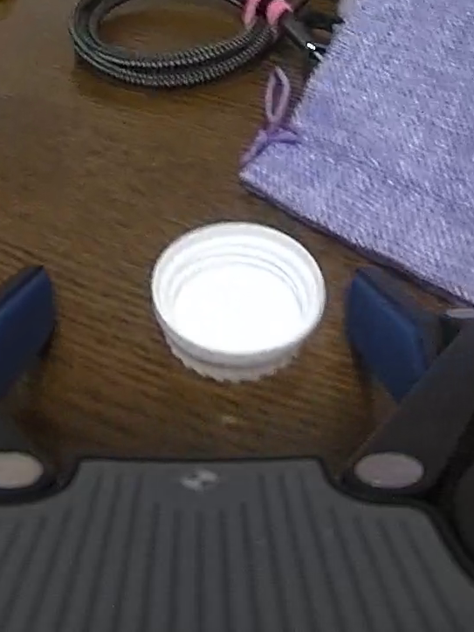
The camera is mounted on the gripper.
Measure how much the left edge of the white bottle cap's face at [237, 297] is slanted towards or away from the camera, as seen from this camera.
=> 3 degrees towards
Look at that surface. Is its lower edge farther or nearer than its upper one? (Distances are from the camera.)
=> nearer
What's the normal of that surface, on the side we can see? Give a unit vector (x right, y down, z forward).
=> [0.04, -0.57, -0.82]
